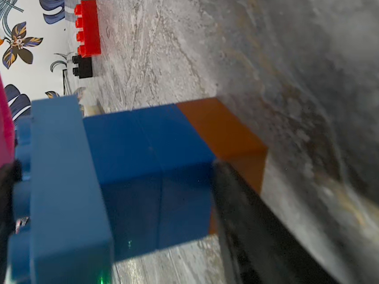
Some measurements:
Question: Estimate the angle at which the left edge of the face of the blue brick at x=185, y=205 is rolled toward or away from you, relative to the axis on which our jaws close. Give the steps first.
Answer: Normal (right, down, forward): (0.41, 0.63, -0.66)
Line between the fingertips: (0.98, -0.03, 0.21)
Result: 14 deg toward

